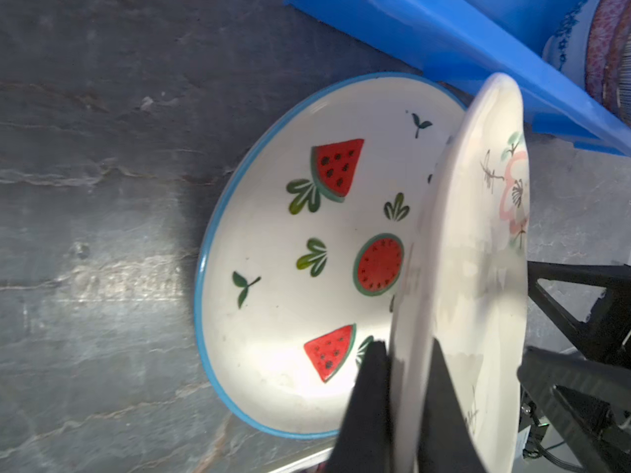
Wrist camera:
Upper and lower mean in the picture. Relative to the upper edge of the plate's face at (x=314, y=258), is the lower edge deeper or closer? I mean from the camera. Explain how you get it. Normal (right, down, forward): x=0.46, y=0.34, z=-0.82
Result: Deeper.
